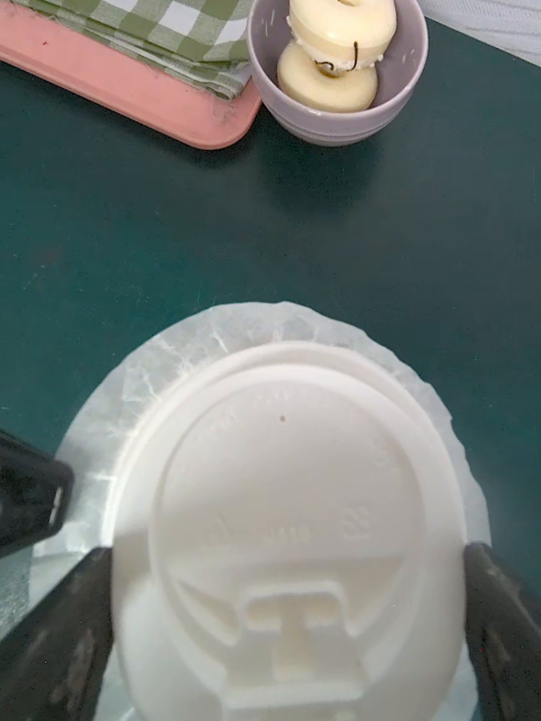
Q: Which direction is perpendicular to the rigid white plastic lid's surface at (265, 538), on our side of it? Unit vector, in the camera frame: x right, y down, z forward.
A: [0.06, -0.36, -0.93]
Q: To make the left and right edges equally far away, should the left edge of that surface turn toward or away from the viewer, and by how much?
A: turn it 3 deg away from the viewer
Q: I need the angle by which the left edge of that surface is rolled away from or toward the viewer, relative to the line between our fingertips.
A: 4 deg toward
